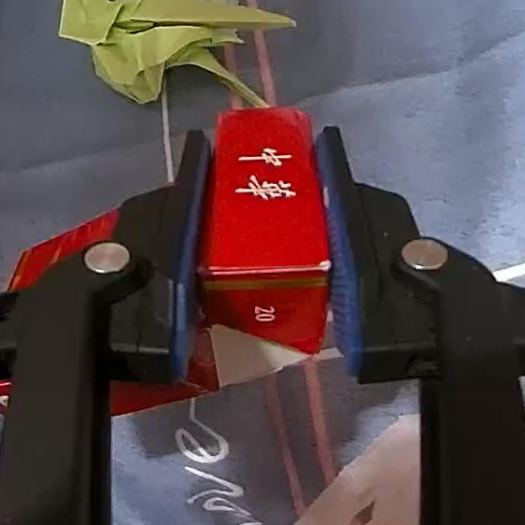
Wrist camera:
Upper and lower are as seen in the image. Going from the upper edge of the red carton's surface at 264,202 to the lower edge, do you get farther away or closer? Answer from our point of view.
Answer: closer
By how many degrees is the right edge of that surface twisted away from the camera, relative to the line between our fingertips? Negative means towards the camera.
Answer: -1
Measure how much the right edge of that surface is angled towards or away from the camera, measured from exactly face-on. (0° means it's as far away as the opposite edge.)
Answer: towards the camera by 1°
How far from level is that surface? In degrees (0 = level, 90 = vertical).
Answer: 28°
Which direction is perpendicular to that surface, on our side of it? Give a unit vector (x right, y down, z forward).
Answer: [-0.02, -0.63, -0.78]
